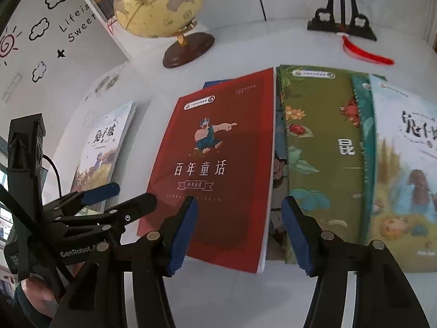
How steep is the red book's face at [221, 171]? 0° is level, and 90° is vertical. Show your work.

Normal (right, down, forward): [-0.52, -0.40, -0.75]
Up: [-0.36, -0.41, -0.84]
Result: 11 degrees.

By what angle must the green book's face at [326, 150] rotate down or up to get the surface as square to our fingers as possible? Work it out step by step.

Normal (right, down, forward): [-0.26, -0.39, -0.88]
Fingers: [0.10, -0.31, 0.95]
Result: Turn it 41 degrees down.

